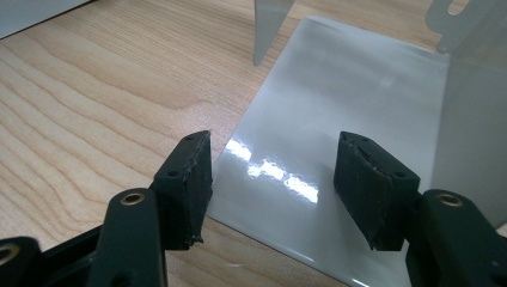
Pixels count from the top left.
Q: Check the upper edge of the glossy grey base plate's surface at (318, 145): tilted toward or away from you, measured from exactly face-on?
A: away from me
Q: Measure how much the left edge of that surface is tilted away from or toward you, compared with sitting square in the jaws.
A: 0 degrees
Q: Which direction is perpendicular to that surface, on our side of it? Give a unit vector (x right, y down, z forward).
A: (0.01, -0.49, -0.87)
